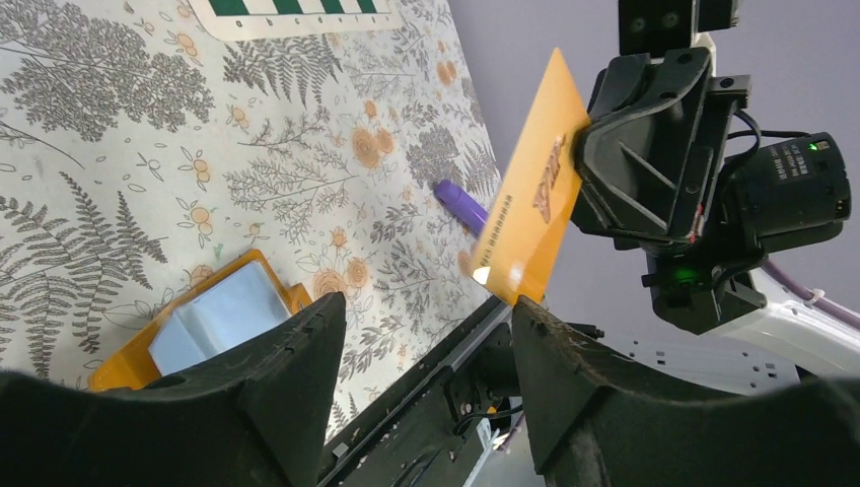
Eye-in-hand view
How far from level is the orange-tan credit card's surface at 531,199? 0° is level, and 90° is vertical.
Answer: 22°
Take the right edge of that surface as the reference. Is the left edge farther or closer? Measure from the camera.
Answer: closer
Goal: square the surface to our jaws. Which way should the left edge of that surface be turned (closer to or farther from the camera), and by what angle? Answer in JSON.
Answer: {"turn": "farther", "degrees": 48}
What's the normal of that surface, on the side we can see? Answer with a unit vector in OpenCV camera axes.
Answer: [0.75, 0.13, -0.65]
